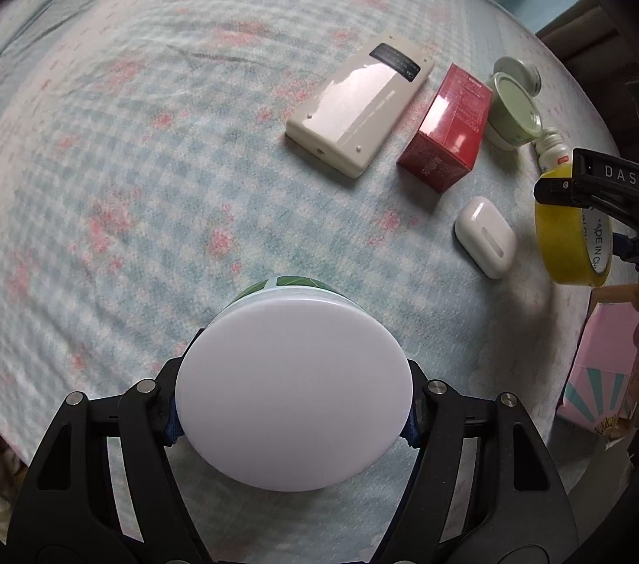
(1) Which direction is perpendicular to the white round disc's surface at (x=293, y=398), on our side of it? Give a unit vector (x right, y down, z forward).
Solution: [0.15, -0.03, -0.99]
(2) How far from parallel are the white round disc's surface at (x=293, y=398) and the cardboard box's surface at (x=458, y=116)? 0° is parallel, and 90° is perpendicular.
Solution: 2 degrees
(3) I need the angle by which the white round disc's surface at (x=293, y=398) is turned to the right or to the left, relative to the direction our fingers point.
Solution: Right by 2 degrees
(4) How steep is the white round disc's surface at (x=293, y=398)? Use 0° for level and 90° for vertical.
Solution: 2 degrees
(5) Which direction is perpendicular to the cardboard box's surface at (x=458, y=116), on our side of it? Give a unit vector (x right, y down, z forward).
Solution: [0.15, -0.06, -0.99]
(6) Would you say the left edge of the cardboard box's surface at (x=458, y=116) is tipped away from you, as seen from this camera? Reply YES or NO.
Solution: NO
